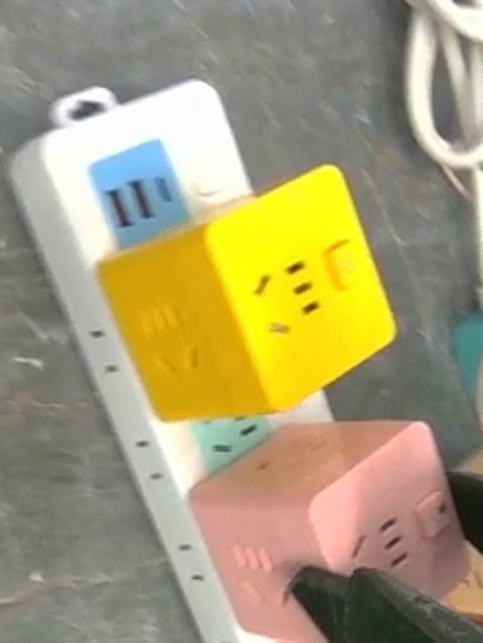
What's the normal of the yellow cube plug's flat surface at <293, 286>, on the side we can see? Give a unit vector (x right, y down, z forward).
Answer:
(0.63, -0.13, -0.76)
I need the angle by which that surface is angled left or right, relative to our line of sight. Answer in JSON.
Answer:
{"direction": "right", "degrees": 43}
